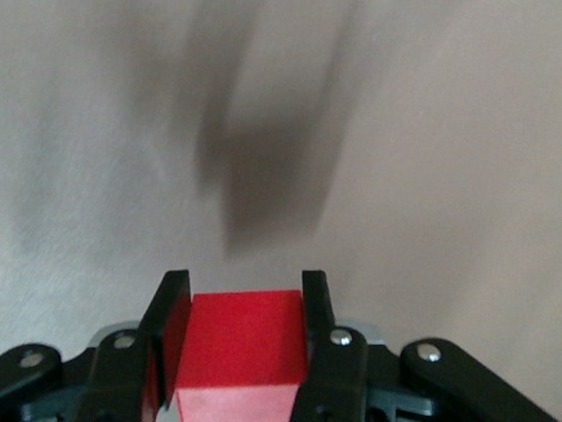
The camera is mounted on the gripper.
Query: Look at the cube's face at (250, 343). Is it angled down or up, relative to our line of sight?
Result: up
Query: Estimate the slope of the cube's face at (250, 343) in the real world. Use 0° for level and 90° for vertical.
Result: 86 degrees
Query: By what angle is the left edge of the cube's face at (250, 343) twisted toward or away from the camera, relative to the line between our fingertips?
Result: away from the camera by 1 degree
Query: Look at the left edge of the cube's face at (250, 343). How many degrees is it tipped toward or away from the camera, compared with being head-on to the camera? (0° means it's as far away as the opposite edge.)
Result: away from the camera by 5 degrees
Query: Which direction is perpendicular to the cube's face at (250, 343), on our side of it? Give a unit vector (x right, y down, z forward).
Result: (-0.03, -0.80, -0.60)
